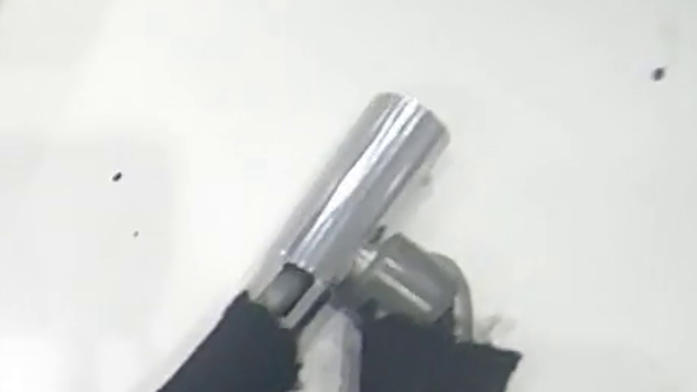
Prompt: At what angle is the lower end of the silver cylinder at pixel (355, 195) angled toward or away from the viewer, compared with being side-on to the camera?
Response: toward by 23 degrees

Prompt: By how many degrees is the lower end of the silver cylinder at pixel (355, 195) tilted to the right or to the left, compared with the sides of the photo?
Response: left by 37 degrees

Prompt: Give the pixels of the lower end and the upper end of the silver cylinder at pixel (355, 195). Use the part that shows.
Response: (293, 276) and (423, 105)

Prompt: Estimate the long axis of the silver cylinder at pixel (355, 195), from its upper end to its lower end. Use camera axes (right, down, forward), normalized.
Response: (-0.55, 0.75, -0.38)

